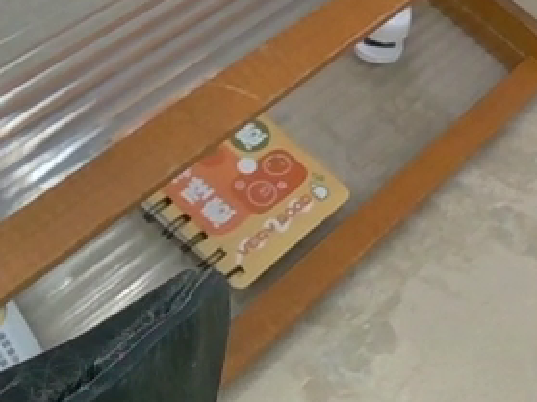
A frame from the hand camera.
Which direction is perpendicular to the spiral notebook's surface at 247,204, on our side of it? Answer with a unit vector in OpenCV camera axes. x=0.10, y=-0.49, z=-0.87
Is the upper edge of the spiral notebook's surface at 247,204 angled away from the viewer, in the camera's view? Yes
